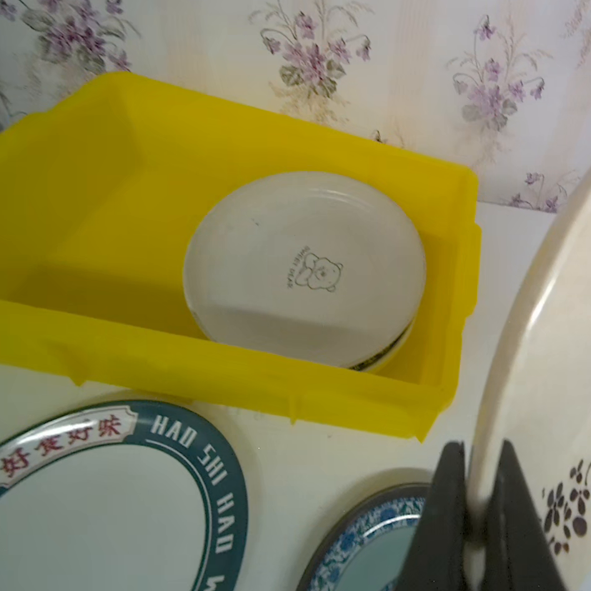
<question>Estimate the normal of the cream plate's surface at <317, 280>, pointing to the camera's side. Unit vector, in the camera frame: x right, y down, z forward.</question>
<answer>(-0.07, -0.46, -0.89)</answer>
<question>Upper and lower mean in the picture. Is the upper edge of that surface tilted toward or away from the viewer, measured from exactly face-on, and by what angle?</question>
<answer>29° away.</answer>
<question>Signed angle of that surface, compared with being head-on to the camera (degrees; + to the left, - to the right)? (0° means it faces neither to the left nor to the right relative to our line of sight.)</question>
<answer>2</answer>
